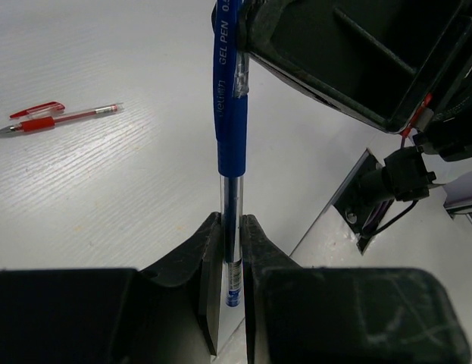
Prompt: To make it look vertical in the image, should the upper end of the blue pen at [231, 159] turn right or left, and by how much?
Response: Turn it 1 degree right

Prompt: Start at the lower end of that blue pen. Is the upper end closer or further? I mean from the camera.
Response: Closer

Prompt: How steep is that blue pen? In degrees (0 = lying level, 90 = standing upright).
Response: 45 degrees

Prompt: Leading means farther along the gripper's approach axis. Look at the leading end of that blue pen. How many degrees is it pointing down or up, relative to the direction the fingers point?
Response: 74 degrees up

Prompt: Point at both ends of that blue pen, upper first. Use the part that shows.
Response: [229, 0] and [233, 306]

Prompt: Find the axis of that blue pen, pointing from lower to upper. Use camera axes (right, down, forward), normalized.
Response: x=0.00, y=-0.82, z=-0.57

